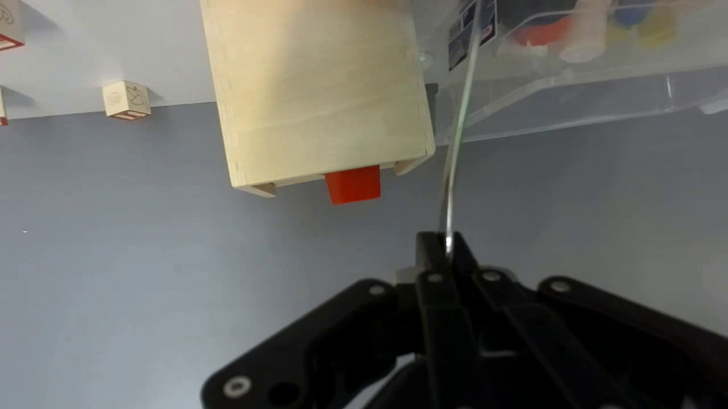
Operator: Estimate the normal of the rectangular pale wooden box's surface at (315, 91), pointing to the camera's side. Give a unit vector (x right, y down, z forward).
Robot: (0.02, -0.03, -1.00)
